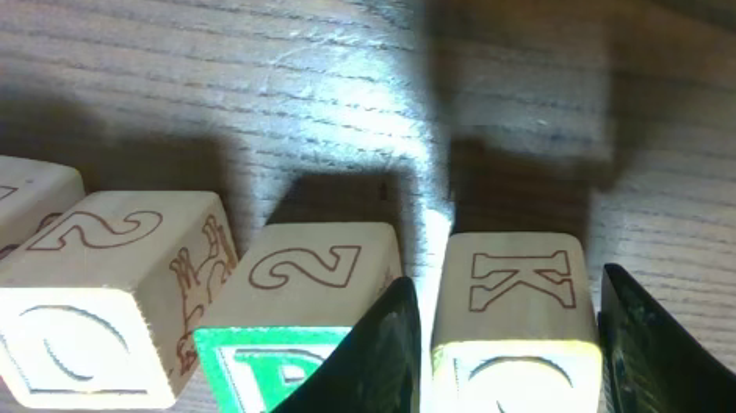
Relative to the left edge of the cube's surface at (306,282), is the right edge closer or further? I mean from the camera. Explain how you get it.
Normal (right, down, forward): (-0.13, -0.80, -0.58)
Result: closer
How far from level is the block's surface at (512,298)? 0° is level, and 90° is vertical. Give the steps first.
Normal (right, down, forward): (-0.16, -0.79, -0.60)
Up: (-0.22, 0.54, -0.81)
Result: 85 degrees
